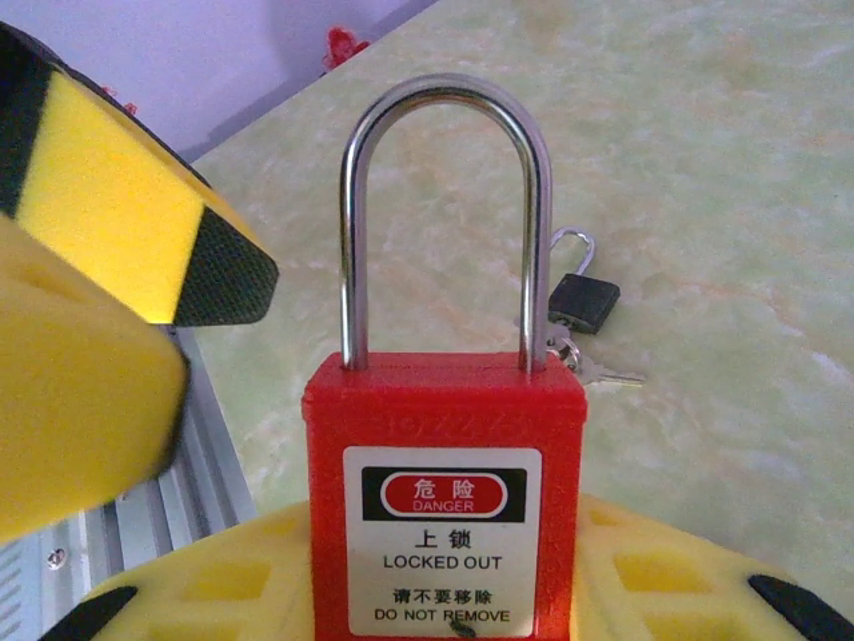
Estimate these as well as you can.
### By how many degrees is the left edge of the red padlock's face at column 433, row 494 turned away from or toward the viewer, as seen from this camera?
away by 2 deg

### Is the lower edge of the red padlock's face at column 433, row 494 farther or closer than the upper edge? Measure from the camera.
farther

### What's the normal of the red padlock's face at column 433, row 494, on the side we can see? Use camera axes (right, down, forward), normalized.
(-0.04, 0.16, -0.99)

